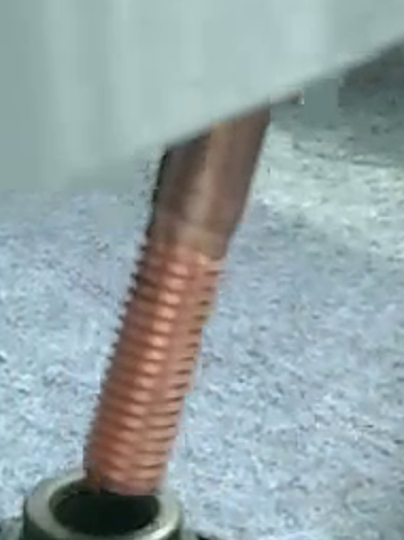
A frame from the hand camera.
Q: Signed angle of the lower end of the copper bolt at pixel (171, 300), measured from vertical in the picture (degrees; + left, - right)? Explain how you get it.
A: Ends: lower (113, 493); upper (231, 100)
Result: 17
